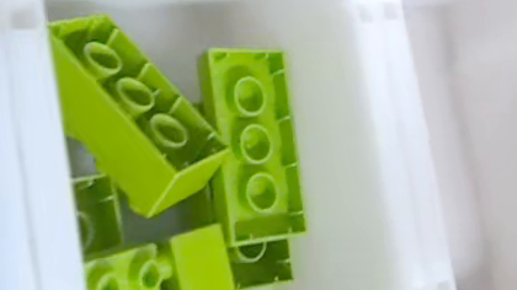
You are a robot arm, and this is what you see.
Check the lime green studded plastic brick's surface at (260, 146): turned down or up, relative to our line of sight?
Up
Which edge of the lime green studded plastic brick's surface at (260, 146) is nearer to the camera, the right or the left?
The left edge
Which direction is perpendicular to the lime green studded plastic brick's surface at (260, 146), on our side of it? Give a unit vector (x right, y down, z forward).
(0.51, -0.15, -0.85)
